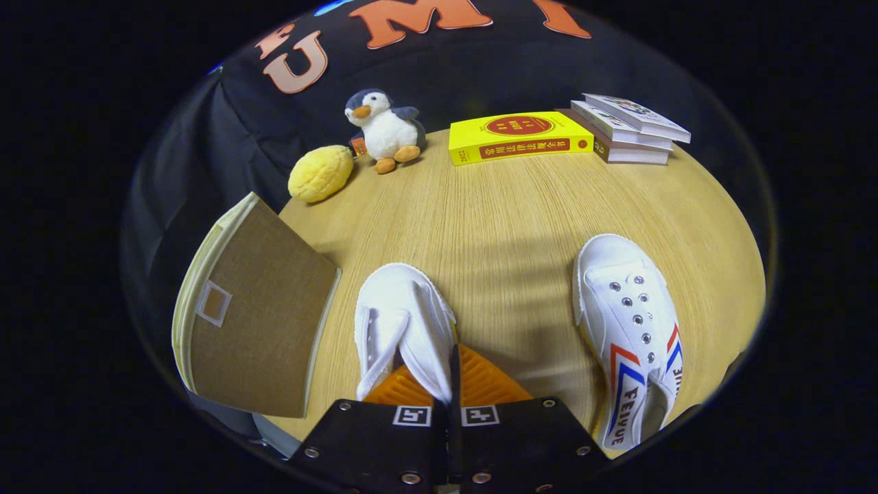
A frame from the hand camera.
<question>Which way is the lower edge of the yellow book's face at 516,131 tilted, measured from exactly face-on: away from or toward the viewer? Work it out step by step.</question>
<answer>Normal (right, down, forward): (-0.30, -0.58, -0.76)
Result: toward</answer>
